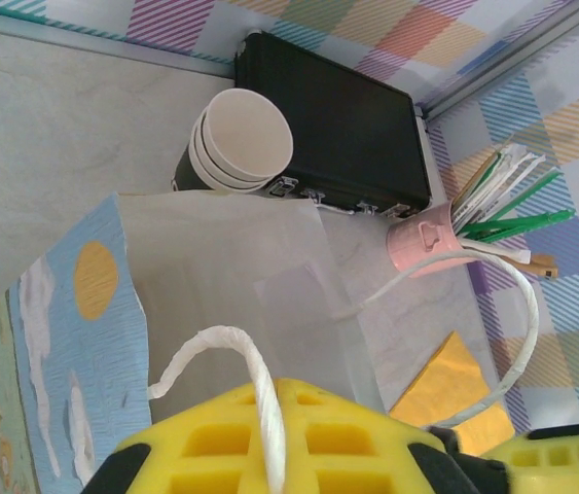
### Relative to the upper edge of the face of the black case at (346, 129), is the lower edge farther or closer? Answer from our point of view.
Closer.

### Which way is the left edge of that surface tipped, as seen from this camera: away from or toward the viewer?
Toward.

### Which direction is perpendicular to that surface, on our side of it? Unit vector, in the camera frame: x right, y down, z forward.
(0.52, -0.29, -0.80)

